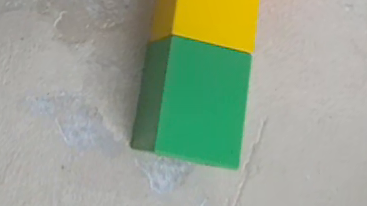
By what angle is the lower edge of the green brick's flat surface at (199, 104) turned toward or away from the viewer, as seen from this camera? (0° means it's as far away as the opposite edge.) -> Toward by 2°.
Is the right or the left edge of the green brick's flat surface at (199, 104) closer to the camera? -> Left.
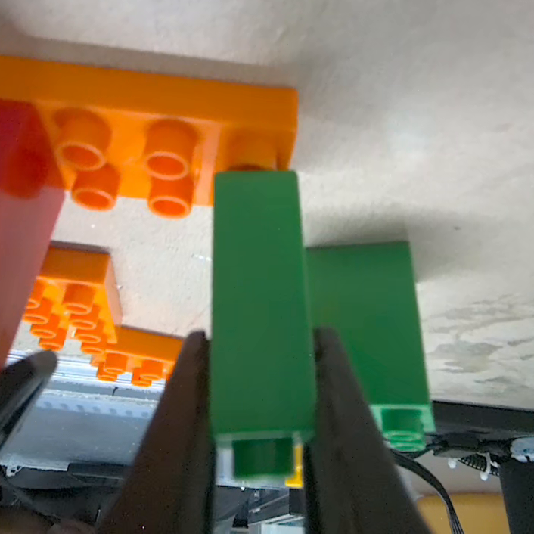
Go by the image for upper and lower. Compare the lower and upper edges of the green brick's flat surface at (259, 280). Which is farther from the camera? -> Upper.
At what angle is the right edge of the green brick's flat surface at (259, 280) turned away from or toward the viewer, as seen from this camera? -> 0°.
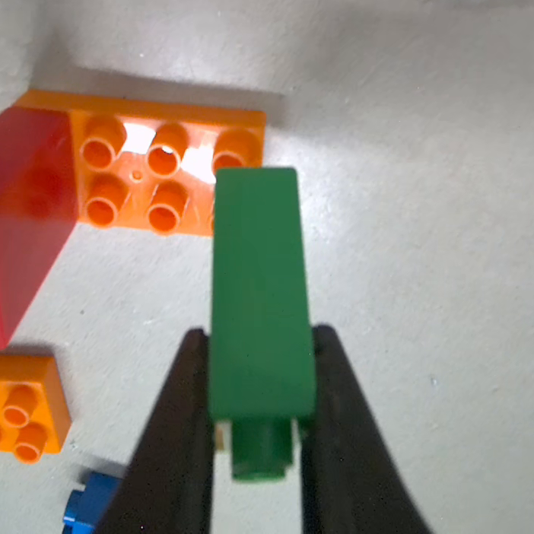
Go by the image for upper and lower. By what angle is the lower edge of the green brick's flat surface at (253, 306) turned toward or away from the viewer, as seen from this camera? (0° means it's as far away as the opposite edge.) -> Toward by 25°.
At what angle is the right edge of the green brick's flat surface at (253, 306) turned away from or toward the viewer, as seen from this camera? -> Away by 1°.
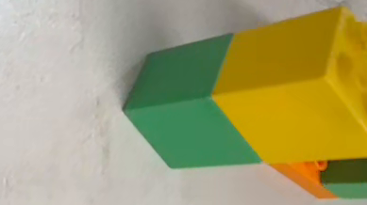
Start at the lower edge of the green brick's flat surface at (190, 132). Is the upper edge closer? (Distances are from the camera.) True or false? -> True.
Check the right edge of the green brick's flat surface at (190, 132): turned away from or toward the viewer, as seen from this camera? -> Toward.
